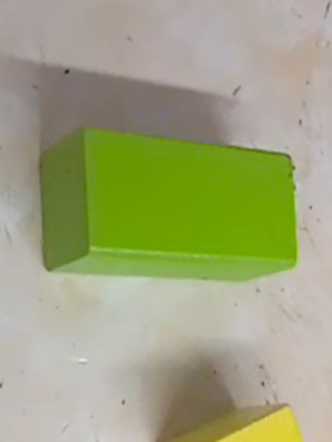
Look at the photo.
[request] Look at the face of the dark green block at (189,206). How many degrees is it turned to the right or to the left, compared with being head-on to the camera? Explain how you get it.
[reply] Normal (right, down, forward): (0.45, -0.20, -0.87)
Result: right by 29 deg
